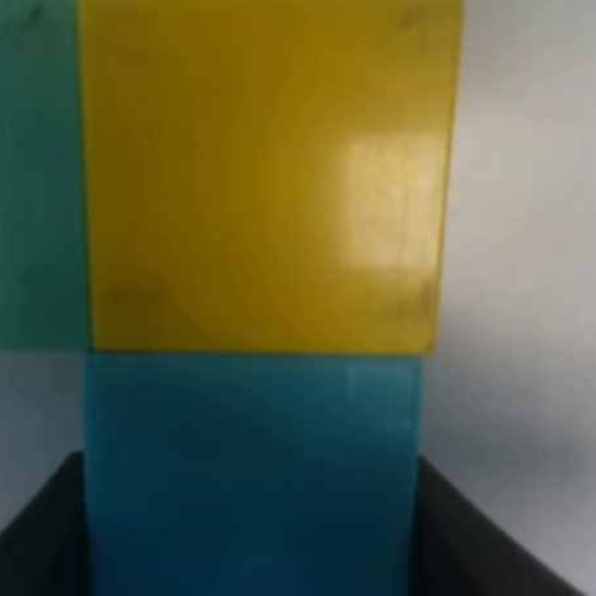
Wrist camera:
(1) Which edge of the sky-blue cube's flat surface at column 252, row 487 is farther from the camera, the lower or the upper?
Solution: the lower edge
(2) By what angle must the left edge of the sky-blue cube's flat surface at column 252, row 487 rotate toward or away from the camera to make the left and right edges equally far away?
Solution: turn it 3° away from the camera
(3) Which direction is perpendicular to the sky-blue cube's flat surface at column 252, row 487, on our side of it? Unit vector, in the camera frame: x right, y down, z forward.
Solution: x=0.10, y=0.25, z=-0.96
